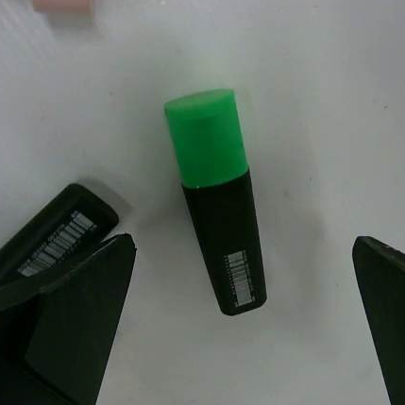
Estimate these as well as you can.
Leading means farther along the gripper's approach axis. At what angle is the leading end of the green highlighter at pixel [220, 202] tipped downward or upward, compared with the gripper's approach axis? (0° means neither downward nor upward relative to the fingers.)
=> 71° up
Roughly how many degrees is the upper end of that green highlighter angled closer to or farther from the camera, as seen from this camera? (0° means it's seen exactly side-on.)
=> 33° closer
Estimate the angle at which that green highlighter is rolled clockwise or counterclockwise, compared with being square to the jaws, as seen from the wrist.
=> 8° CCW
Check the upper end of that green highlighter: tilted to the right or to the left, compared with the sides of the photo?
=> left
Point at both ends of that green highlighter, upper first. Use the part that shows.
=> [198, 93] and [243, 313]
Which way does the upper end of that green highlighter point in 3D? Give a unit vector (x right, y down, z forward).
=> [-0.20, -0.85, -0.49]
